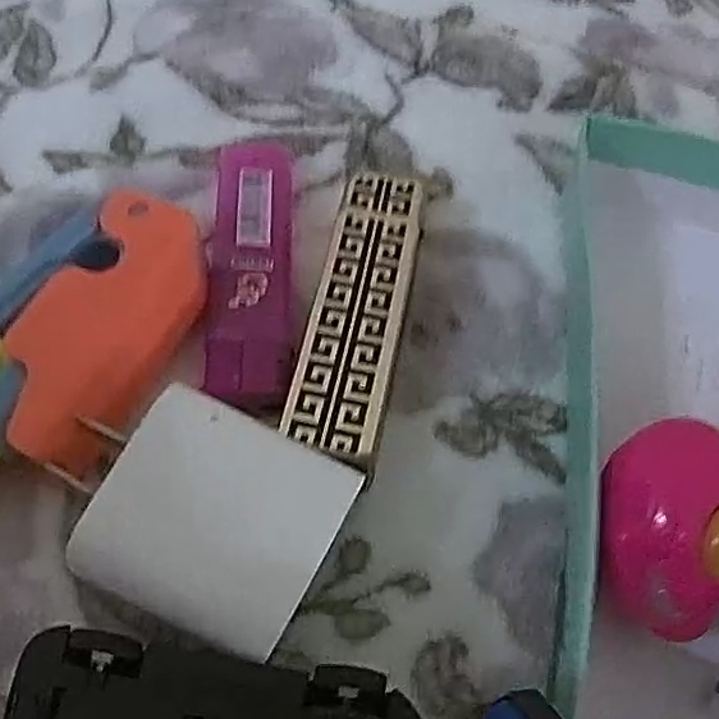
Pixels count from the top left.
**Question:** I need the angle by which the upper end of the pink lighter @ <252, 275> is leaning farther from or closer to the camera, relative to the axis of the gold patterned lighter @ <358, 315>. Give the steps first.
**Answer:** Ends: upper <256, 141>; lower <246, 410>
Axis, lower to upper (right, down, forward): [-0.03, -0.84, 0.55]
Other ends: upper <390, 172>; lower <322, 458>
Other axis, lower to upper: [0.20, -0.83, 0.52]
Result: 4 degrees farther

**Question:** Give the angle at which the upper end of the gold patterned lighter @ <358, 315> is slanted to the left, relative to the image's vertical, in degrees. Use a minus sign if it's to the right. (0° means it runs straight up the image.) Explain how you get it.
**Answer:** Ends: upper <390, 172>; lower <322, 458>
Result: -13

